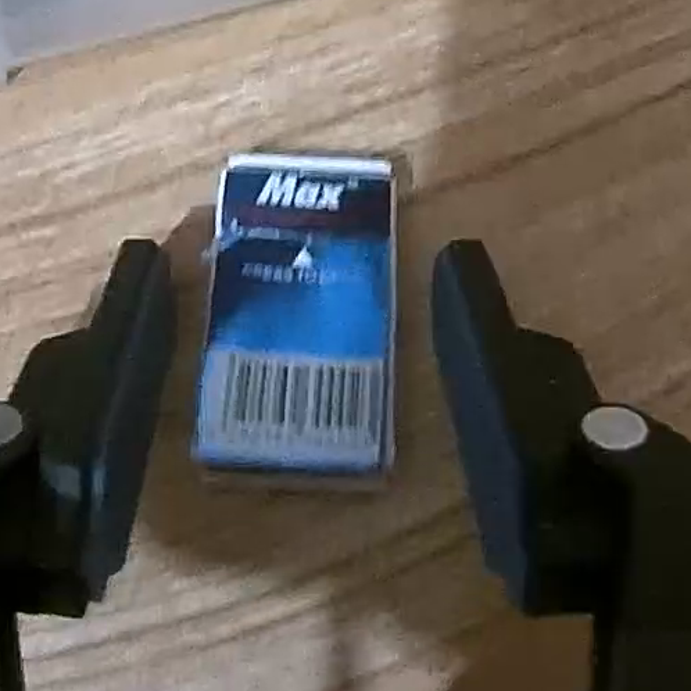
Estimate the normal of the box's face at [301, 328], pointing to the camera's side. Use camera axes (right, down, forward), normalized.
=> [0.05, -0.27, -0.96]
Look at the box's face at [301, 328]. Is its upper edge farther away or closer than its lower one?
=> Farther away.
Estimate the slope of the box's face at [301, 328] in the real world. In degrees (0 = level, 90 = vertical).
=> 0 deg.
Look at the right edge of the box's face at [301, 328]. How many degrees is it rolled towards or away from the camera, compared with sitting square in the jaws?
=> 0 deg.
